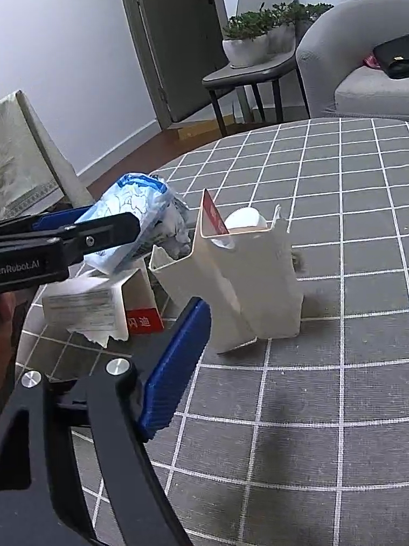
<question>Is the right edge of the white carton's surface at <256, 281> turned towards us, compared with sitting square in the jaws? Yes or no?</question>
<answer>no</answer>
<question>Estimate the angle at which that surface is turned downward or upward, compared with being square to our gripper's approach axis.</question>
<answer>18 degrees down</answer>
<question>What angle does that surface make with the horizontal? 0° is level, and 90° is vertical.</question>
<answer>89 degrees</answer>
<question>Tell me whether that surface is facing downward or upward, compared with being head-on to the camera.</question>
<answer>down</answer>
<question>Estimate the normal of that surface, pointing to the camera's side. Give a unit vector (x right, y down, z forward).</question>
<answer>x=-0.09, y=0.69, z=-0.72</answer>
